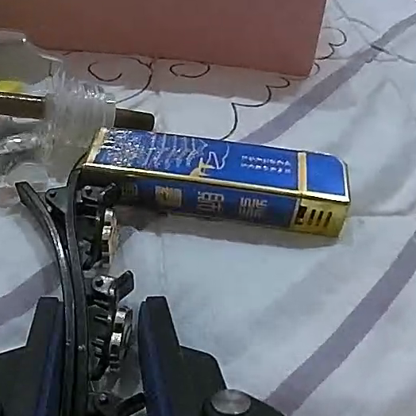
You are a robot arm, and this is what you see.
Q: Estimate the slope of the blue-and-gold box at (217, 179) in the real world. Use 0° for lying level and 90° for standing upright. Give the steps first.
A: Ends: left (84, 158); right (350, 201)
Axis, right to left (right, down, forward): (-0.99, -0.17, 0.03)
Up: (0.11, -0.65, -0.75)
Result: 2°.
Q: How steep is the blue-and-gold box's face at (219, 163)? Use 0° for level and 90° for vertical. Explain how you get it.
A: Normal (right, down, forward): (0.07, -0.68, -0.73)
Up: (0.11, -0.65, -0.75)
Result: 3°.
